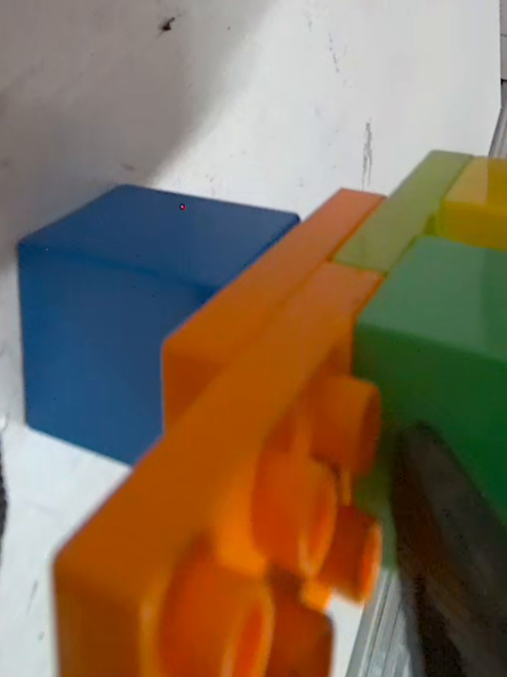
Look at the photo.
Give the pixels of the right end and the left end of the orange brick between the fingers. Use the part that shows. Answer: x=373, y=188 and x=148, y=397
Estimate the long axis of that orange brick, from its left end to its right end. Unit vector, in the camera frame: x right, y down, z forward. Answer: x=0.52, y=-0.46, z=0.72
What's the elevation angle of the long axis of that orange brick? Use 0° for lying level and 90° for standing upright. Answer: 7 deg
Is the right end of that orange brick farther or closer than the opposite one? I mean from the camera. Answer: farther
